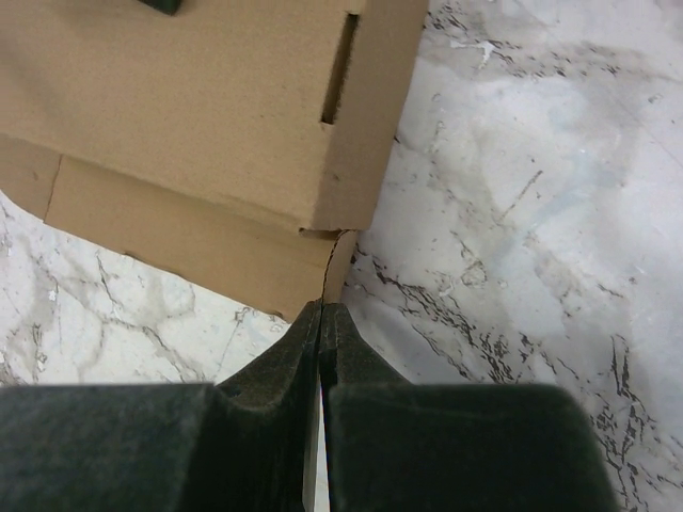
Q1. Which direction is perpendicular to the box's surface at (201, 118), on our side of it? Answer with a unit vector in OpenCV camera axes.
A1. x=-0.35, y=0.07, z=-0.93

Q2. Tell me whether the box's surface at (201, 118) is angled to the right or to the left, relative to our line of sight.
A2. To the left

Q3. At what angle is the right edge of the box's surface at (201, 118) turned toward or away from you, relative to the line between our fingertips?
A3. 21 degrees toward me

